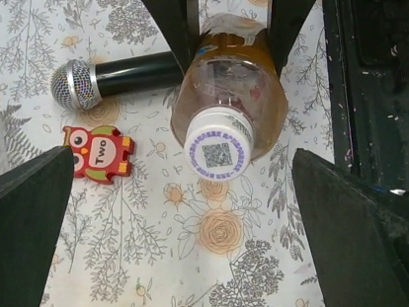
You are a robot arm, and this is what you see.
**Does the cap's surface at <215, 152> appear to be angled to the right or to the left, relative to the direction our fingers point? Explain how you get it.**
Normal (right, down, forward): (-0.13, 0.51, -0.85)
Fingers: (-0.02, -0.83, 0.55)
Result: to the left

